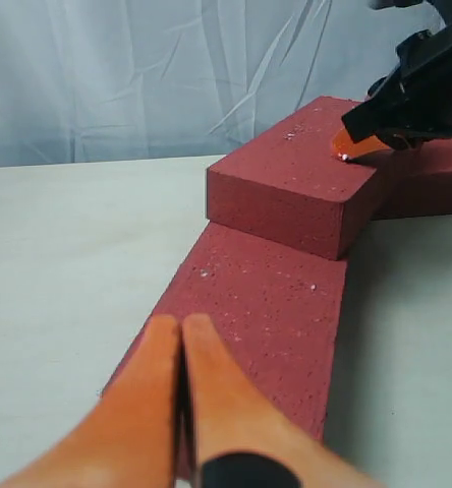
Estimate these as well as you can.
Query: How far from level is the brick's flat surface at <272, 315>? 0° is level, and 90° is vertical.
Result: 2 degrees
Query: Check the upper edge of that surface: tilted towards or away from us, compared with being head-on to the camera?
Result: Away
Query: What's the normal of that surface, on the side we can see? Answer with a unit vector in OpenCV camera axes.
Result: (0.06, -0.84, -0.54)
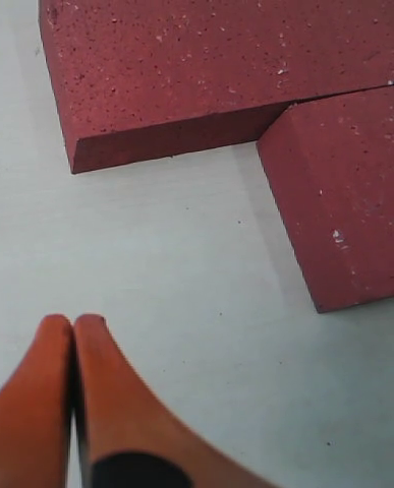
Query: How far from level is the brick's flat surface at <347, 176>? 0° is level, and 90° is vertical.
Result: 2 degrees
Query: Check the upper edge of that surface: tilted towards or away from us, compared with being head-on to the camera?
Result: Away
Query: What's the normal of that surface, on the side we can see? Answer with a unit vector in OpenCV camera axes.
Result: (0.25, -0.30, -0.92)
